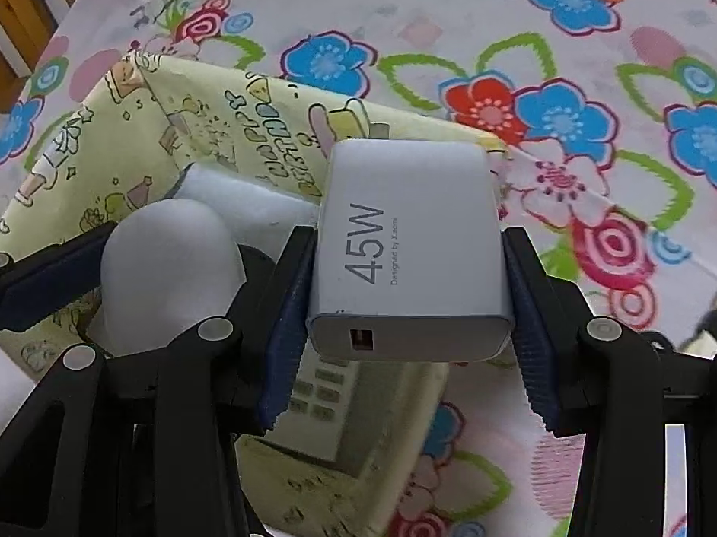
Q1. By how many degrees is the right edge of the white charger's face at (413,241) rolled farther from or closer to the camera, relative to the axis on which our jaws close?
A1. farther by 1°

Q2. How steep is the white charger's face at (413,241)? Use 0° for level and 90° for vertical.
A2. 9°

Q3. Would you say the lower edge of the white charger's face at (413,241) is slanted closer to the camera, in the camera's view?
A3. yes

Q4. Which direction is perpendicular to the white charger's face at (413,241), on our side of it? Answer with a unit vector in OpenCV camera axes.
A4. (-0.05, -0.50, -0.86)

